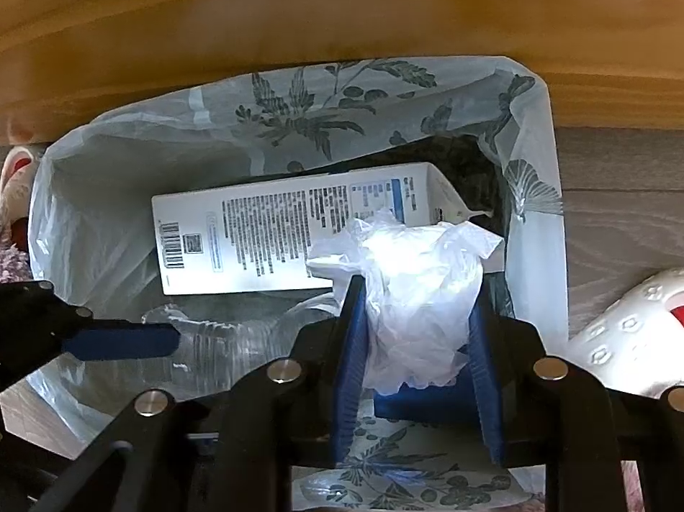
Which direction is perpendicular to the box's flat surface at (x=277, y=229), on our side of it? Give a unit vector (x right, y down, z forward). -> (-0.20, 0.13, -0.97)
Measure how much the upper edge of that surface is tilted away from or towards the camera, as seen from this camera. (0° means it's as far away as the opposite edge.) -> 4° towards
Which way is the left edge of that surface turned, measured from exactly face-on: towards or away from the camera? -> away
